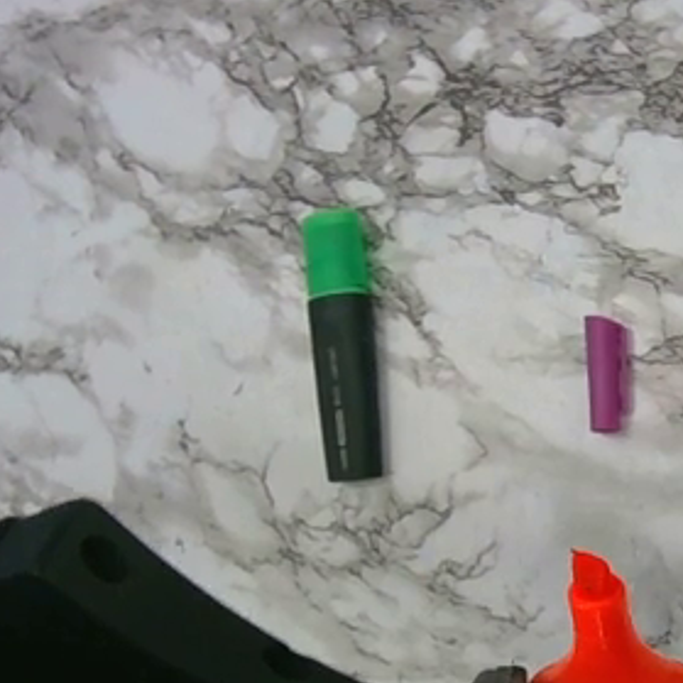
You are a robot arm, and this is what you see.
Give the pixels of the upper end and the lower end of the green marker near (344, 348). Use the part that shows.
(330, 209) and (357, 480)
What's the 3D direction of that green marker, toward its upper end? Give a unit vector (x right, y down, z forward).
(-0.06, -0.98, 0.18)
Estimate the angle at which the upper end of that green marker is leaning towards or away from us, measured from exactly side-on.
10° away from us
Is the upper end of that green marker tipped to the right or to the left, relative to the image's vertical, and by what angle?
6° to the left
